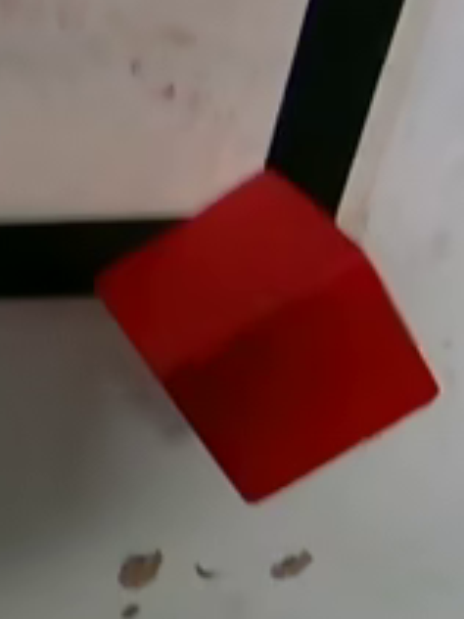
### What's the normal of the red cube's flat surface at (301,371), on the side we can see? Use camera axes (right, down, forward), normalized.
[0.33, 0.30, -0.89]

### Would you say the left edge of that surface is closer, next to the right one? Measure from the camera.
yes

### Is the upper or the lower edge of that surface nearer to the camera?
upper

